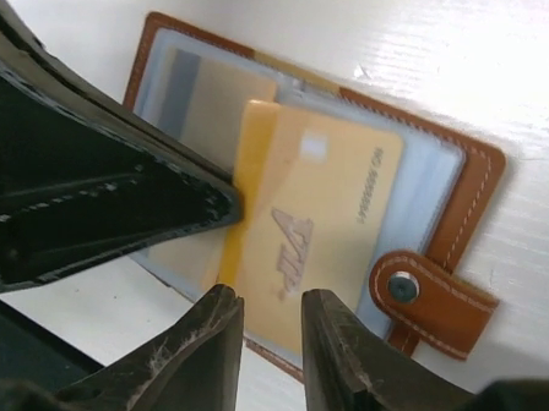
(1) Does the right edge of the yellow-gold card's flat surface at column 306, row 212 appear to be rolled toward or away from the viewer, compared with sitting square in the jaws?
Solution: toward
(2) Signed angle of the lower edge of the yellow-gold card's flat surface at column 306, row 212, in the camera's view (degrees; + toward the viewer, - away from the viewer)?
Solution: -12
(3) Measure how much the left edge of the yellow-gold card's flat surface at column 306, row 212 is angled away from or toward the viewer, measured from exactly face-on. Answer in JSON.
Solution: {"direction": "away", "degrees": 23}
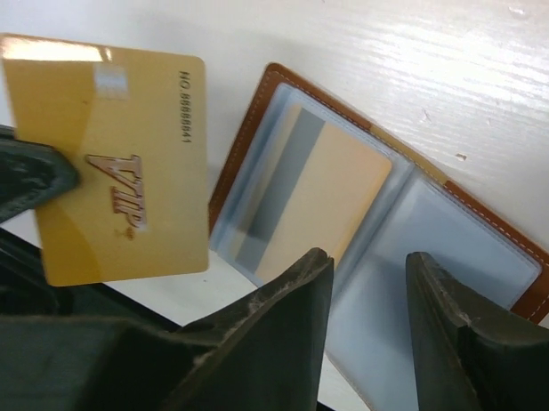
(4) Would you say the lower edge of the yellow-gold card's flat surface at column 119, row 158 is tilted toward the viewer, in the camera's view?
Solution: nope
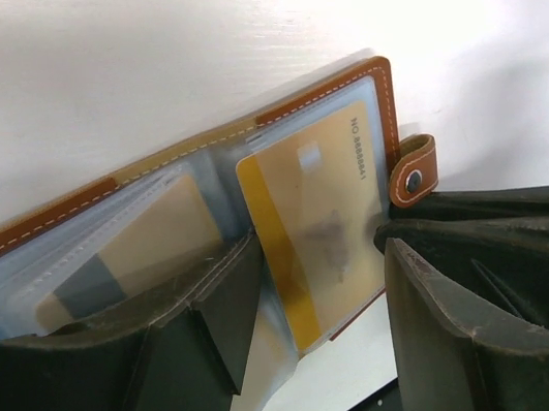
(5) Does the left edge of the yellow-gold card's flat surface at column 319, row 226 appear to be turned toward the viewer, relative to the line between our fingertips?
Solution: yep
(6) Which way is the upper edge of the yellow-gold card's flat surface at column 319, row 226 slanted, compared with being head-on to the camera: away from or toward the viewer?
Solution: toward
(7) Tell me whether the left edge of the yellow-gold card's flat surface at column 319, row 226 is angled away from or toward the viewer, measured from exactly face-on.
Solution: toward
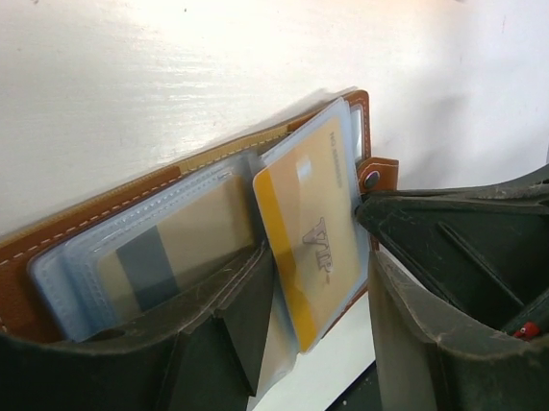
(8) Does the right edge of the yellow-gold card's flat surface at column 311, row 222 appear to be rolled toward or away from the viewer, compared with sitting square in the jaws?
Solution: away
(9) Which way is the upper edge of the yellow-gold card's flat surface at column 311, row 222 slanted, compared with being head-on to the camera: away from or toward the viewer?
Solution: toward
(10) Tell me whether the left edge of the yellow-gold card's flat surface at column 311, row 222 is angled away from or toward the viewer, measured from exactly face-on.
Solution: toward
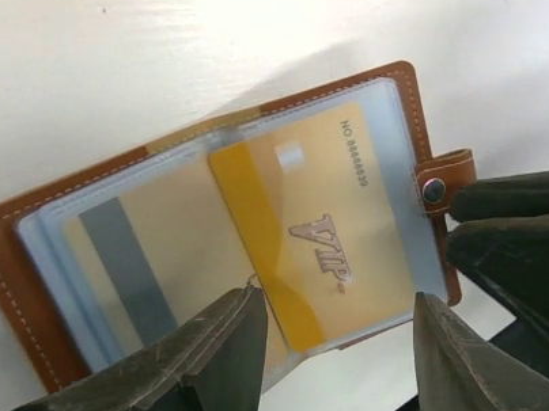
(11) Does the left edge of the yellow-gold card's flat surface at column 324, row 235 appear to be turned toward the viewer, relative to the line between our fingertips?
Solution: yep
